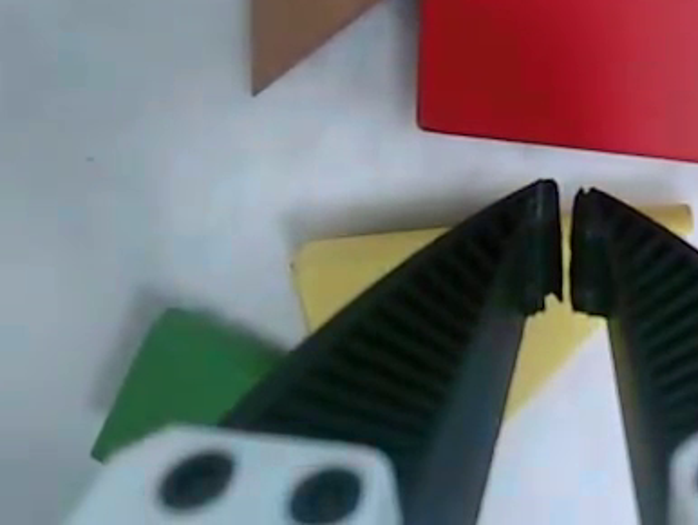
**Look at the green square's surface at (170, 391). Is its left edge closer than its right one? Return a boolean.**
false

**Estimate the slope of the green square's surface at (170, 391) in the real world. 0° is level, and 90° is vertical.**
4°

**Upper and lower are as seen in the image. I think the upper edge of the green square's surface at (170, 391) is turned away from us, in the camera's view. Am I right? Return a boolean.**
false

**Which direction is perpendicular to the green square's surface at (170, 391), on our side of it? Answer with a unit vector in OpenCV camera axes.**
x=-0.24, y=0.50, z=-0.83

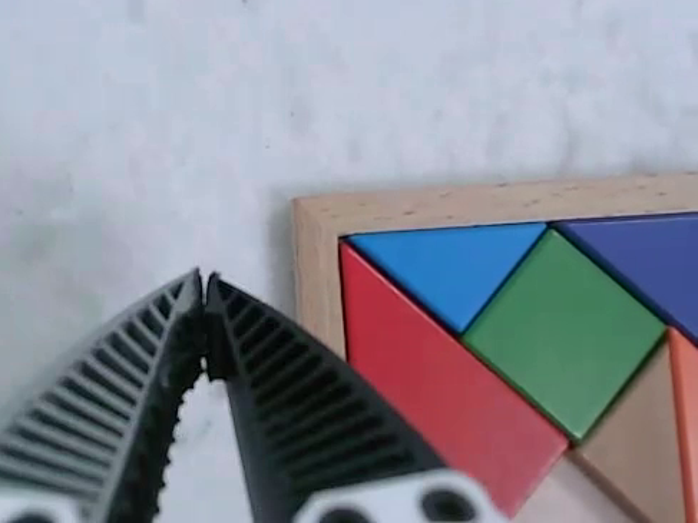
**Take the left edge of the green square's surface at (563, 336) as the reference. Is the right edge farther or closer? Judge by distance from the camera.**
farther

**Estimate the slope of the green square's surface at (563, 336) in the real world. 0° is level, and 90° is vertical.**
1°

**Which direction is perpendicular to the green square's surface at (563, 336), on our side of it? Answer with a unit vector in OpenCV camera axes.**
x=0.18, y=-0.02, z=-0.98

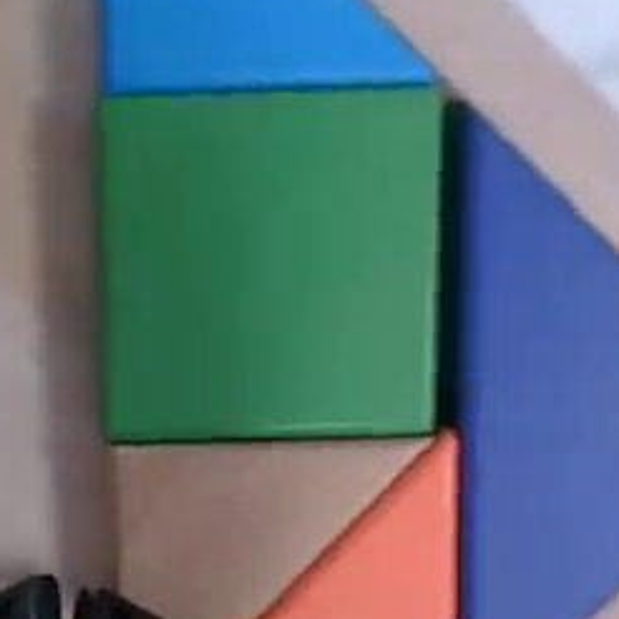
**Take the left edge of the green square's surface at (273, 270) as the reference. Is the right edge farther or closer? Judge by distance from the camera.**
farther

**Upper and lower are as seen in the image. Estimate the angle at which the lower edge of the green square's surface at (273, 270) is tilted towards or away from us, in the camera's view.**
towards us by 3°

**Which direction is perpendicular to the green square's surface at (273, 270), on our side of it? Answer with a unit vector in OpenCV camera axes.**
x=0.18, y=-0.02, z=-0.98

